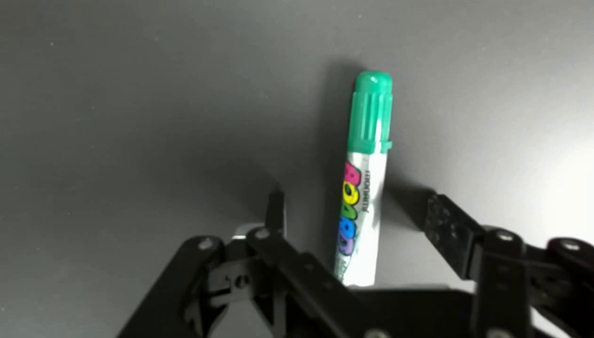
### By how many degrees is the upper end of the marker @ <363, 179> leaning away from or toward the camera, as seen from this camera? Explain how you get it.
Ends: upper <375, 71>; lower <352, 286>
Axis, lower to upper (right, down, forward): x=0.07, y=-0.98, z=-0.17
Result: 12° toward

